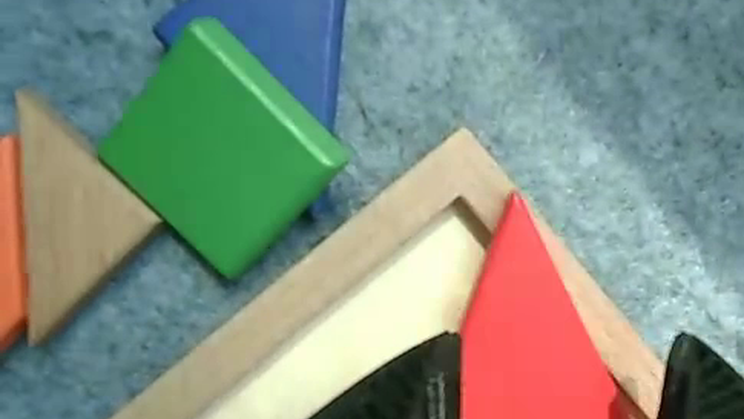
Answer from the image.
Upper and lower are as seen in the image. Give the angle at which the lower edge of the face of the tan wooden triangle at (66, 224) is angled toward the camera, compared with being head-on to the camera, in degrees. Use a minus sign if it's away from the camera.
-4
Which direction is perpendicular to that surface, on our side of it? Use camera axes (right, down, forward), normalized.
x=-0.06, y=0.05, z=-1.00
